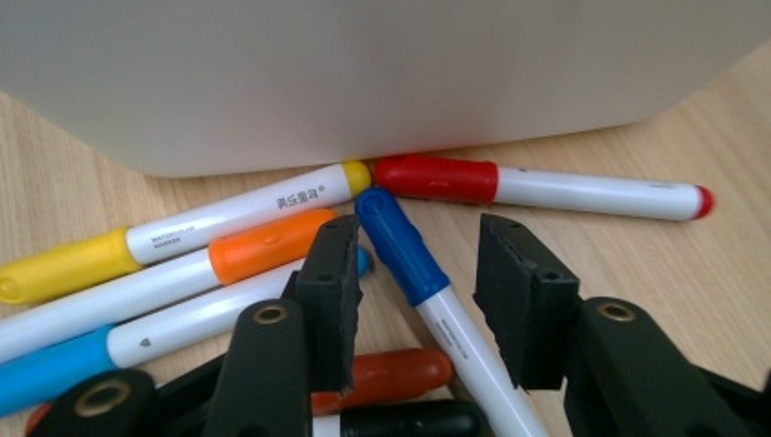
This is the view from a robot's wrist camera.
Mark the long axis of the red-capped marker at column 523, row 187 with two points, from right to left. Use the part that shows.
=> column 713, row 206 and column 374, row 172
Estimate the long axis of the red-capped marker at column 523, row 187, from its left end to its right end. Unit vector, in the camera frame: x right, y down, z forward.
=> [0.99, 0.09, 0.07]
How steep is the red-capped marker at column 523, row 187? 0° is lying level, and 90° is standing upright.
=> 2°.
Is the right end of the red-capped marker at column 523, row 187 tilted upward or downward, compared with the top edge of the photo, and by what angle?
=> 6° down.
